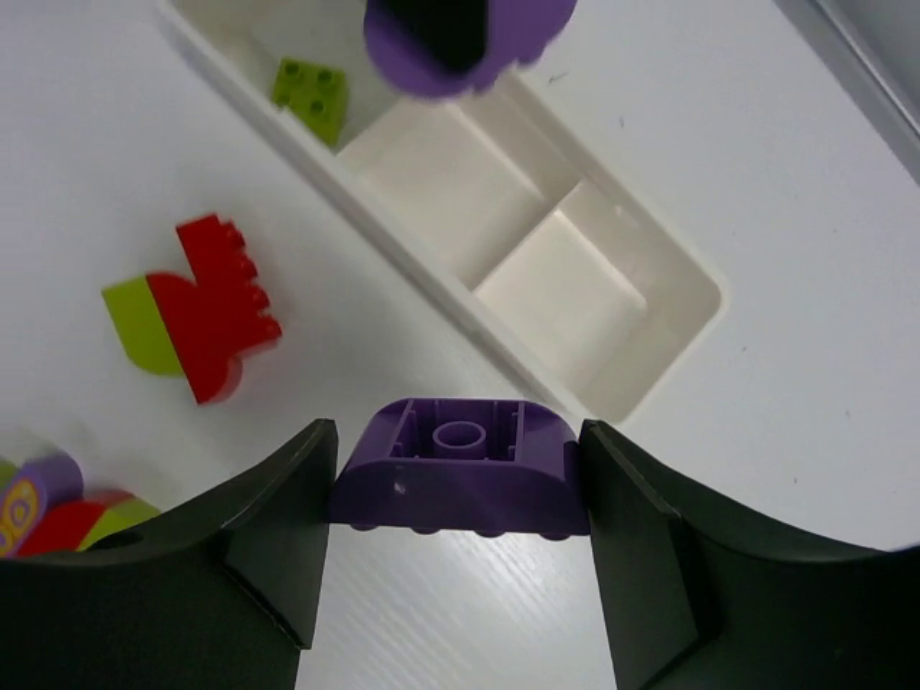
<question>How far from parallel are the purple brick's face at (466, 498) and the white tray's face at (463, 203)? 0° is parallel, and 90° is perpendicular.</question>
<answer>22 degrees</answer>
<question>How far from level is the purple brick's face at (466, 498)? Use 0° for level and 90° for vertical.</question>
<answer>23 degrees</answer>
